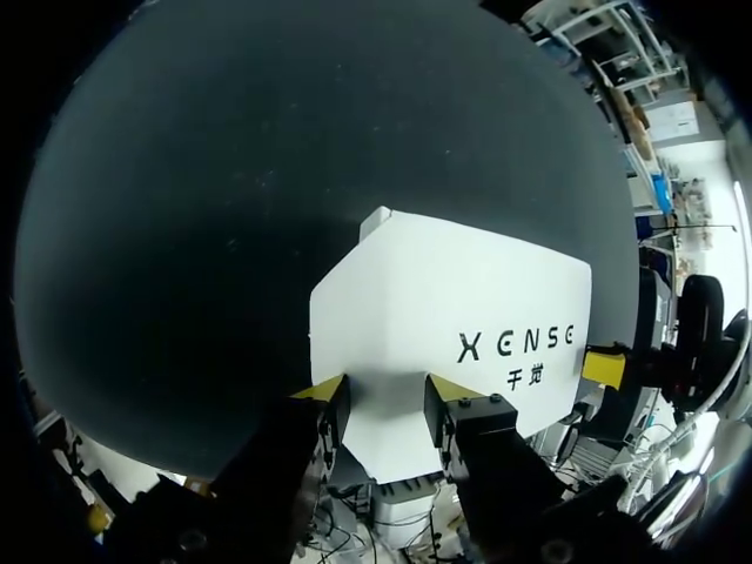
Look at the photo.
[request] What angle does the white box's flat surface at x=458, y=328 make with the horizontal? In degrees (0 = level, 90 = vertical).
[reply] 1 deg
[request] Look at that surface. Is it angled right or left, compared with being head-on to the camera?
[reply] right
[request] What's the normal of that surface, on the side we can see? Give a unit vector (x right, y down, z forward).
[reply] x=0.27, y=-0.01, z=-0.96
